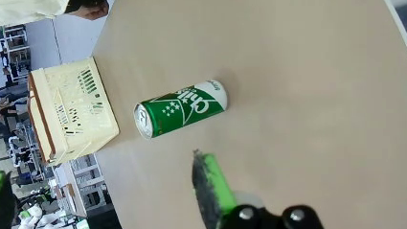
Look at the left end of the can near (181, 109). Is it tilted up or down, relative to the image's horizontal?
Down
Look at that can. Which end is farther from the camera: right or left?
Right
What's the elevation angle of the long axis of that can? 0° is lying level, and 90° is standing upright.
89°
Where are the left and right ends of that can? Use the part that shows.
(136, 124) and (226, 93)
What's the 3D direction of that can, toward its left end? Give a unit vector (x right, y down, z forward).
(-0.78, 0.29, -0.55)
